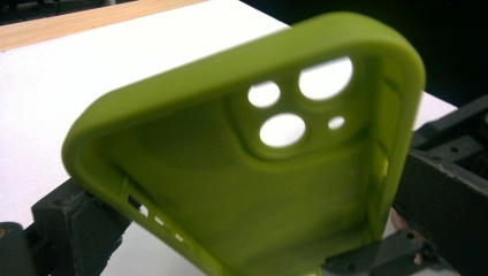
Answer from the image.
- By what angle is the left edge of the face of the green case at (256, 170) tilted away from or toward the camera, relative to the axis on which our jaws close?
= 6 degrees toward
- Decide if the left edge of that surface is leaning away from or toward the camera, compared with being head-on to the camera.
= Toward
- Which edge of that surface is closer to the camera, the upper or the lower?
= Upper
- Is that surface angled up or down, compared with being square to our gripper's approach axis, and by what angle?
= 20 degrees down
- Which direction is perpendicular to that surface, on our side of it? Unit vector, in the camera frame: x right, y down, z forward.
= x=0.11, y=0.61, z=-0.79
